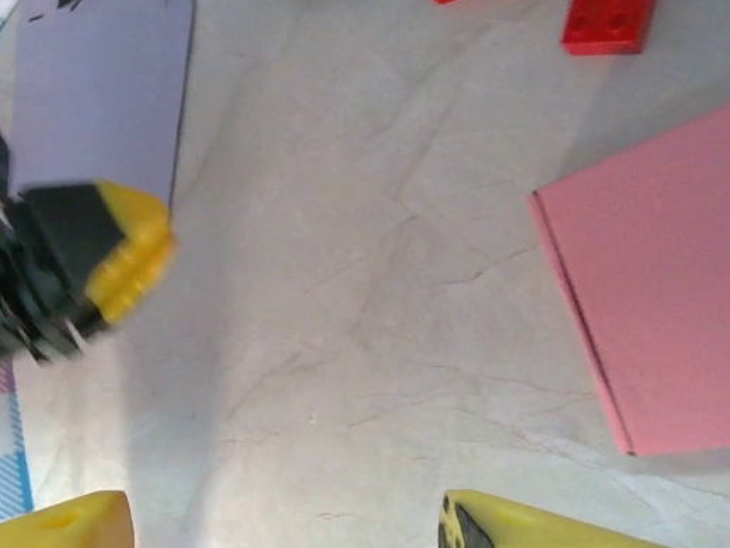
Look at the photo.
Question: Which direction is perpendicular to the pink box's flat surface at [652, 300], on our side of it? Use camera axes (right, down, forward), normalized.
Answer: (-0.52, 0.06, -0.85)

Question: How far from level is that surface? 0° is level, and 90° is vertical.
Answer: 3 deg

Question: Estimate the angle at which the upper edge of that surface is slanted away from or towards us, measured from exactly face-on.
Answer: 6 deg towards

